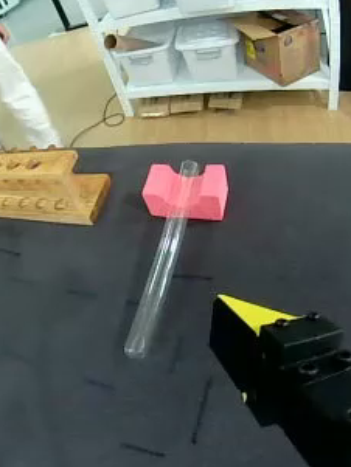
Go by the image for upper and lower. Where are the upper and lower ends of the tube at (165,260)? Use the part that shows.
(192,161) and (132,358)
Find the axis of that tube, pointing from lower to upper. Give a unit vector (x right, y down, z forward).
[0.25, -0.90, 0.36]
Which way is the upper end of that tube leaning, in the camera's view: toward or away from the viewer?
away from the viewer
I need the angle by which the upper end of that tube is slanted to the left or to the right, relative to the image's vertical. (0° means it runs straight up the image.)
to the right by 17 deg
